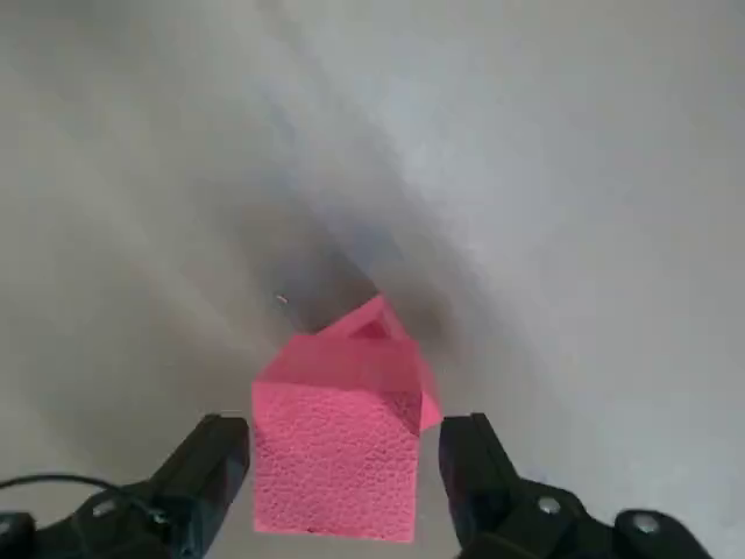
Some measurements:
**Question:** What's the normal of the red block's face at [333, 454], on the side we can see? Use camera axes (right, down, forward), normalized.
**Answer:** x=-0.08, y=0.14, z=-0.99

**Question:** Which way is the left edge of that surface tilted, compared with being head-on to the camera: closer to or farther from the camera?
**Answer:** farther from the camera

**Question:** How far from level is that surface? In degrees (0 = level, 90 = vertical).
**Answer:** 2°

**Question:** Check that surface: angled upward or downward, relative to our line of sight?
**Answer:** downward

